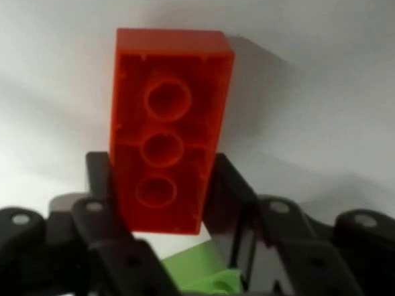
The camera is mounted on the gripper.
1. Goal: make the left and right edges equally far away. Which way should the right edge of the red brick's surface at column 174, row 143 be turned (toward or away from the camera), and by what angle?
turn it toward the camera by 6°
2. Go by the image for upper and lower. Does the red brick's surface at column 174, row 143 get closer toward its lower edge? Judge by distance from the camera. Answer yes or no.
no
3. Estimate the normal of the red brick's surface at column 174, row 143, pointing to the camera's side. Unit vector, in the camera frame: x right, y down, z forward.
[0.13, 0.44, -0.89]
